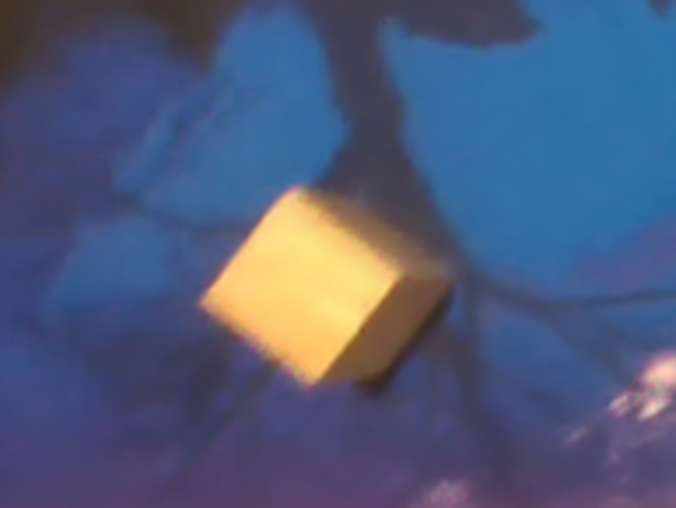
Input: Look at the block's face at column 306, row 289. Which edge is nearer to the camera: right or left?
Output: the right edge
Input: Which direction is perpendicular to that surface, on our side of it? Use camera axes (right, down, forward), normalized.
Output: [-0.43, 0.00, -0.90]
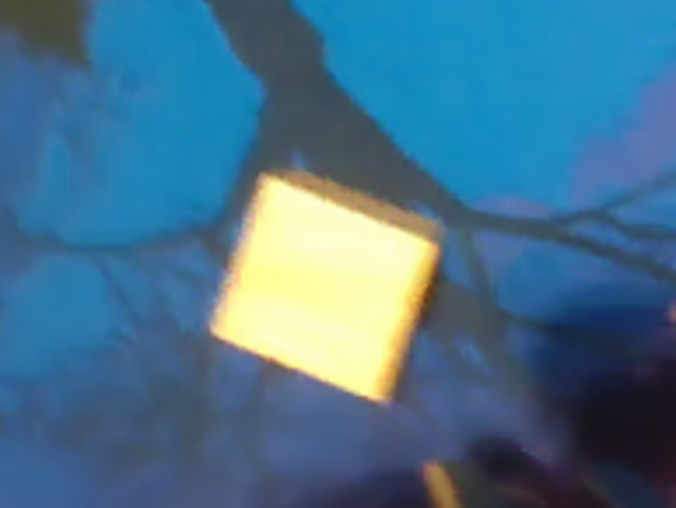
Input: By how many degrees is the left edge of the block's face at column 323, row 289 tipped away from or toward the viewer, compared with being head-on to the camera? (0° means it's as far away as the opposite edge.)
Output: 6° away from the viewer
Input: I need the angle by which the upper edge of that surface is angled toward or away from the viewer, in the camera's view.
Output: 8° toward the viewer
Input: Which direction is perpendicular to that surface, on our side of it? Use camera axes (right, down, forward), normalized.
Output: [-0.10, 0.12, -0.99]
